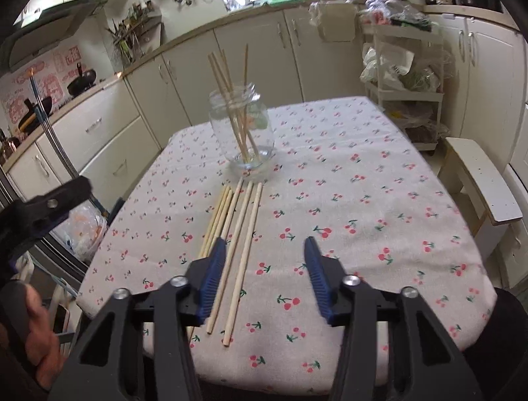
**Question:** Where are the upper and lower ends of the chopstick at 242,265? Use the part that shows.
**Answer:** 261,182 and 225,346

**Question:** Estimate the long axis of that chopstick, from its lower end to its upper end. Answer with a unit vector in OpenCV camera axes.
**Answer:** [0.14, -0.71, 0.70]

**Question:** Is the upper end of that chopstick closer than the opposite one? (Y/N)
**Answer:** N

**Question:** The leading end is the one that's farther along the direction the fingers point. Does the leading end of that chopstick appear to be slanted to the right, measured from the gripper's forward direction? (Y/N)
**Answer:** Y

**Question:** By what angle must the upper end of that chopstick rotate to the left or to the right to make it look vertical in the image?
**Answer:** turn it left by 12 degrees

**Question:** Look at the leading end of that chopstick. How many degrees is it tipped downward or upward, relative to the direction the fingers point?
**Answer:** up by 28 degrees

